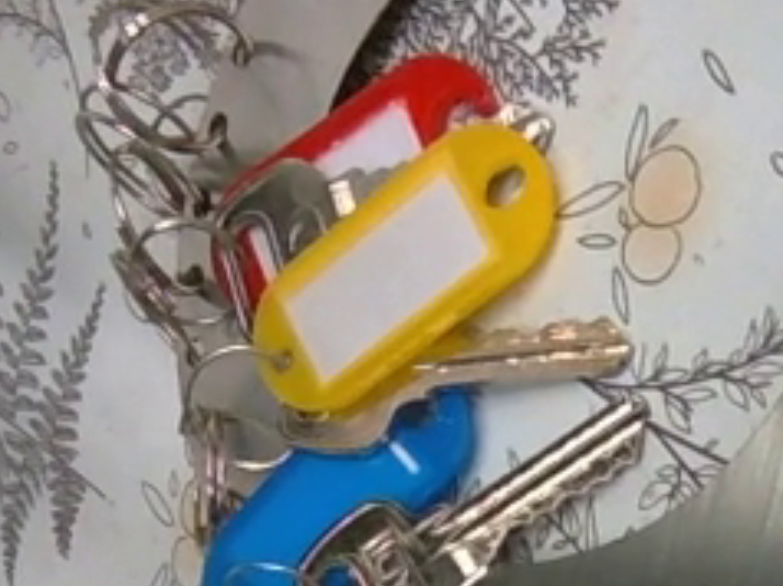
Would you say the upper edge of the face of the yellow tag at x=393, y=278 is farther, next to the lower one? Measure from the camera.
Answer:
Yes
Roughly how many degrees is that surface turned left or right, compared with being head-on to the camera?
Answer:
31° left
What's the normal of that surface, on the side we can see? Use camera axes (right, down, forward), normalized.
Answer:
x=-0.50, y=-0.28, z=-0.82
